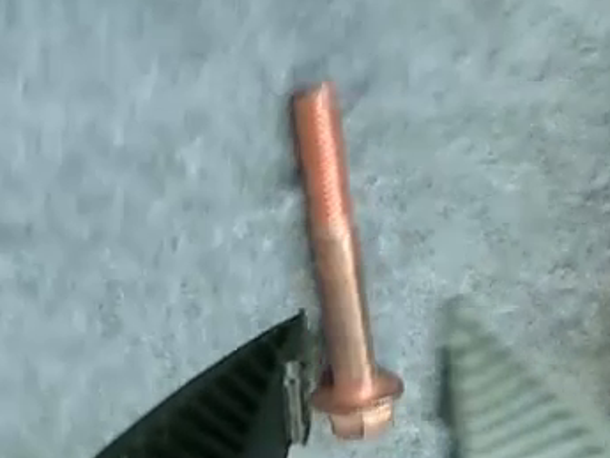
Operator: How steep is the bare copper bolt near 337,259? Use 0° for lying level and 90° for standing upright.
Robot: 0 deg
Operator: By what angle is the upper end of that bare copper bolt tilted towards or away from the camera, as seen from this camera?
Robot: 21 deg towards
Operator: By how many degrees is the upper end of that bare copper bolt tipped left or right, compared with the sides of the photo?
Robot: 8 deg left
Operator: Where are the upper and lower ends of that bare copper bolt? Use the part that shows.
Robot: 312,83 and 362,438
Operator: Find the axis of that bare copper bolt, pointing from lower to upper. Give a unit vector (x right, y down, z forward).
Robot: [-0.14, -0.94, -0.30]
